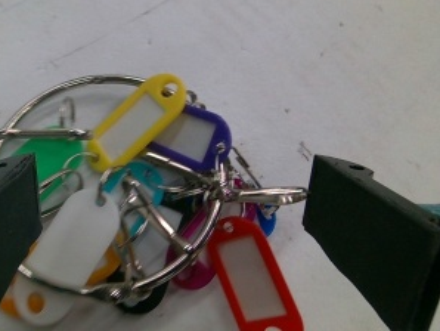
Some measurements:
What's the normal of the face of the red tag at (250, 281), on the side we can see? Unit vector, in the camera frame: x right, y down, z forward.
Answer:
(-0.17, 0.02, -0.98)
